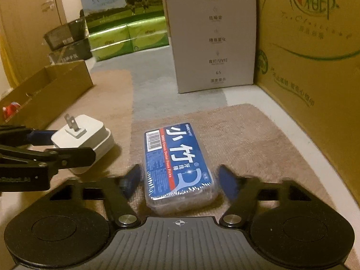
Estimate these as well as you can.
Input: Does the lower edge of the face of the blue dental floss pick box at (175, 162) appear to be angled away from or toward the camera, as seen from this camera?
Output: Toward the camera
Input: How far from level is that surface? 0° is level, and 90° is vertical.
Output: 1°
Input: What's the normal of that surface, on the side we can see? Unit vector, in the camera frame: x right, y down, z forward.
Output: [-0.10, -0.73, -0.68]
